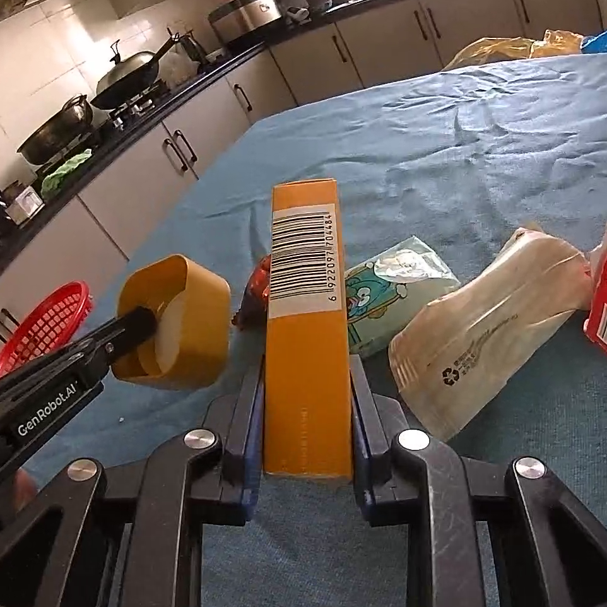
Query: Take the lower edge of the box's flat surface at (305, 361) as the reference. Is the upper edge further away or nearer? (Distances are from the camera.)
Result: further away
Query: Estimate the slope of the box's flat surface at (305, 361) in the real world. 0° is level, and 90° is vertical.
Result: 25°
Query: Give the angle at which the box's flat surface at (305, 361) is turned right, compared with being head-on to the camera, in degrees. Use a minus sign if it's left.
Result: -11
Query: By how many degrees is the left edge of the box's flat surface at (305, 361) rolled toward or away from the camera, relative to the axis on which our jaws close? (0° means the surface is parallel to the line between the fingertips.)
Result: 11° away
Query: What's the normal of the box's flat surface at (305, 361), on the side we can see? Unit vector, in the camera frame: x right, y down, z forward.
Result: (-0.18, -0.39, -0.90)
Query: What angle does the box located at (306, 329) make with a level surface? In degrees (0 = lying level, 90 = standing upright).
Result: 21°
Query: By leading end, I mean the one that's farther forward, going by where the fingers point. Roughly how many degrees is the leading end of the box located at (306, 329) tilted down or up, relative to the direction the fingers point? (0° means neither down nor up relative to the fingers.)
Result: 46° up
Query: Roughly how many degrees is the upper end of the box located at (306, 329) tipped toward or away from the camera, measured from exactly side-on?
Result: 23° away
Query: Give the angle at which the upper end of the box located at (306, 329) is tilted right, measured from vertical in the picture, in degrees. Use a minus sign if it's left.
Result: -2
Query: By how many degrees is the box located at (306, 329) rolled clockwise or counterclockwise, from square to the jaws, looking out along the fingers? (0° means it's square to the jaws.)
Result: 1° counterclockwise
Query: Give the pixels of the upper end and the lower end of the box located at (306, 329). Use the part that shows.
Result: (302, 180) and (310, 479)
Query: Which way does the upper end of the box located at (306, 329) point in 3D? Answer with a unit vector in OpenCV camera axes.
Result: (-0.02, -0.92, 0.40)
